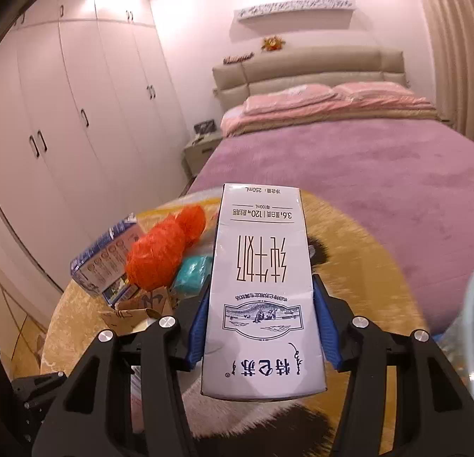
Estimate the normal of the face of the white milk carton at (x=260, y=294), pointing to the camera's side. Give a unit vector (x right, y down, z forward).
x=0.04, y=-0.62, z=-0.78

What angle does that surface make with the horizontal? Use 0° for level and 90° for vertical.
23°.

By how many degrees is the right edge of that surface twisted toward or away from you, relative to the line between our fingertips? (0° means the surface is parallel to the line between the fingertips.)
8° away.

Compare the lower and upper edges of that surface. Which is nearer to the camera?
Lower.

